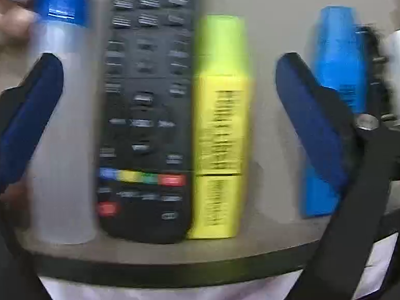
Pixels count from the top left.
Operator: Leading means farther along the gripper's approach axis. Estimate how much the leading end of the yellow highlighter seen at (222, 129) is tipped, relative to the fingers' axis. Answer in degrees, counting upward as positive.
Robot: 47
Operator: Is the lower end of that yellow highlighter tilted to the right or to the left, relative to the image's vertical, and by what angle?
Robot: 2° left
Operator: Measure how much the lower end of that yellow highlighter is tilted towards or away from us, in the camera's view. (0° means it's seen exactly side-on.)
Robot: 1° away
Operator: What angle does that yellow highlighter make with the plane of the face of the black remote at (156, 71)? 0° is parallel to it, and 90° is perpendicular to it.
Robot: 0°
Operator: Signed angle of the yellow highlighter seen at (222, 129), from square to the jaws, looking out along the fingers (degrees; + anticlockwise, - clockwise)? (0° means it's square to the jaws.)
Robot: -5
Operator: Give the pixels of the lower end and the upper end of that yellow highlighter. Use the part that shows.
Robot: (215, 240) and (224, 15)
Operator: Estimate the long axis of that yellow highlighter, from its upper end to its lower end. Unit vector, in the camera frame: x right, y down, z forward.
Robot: (-0.04, 1.00, 0.08)
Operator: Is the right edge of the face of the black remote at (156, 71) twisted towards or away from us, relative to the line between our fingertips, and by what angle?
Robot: 2° towards
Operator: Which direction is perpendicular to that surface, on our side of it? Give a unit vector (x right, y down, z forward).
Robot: (0.08, 0.07, -0.99)
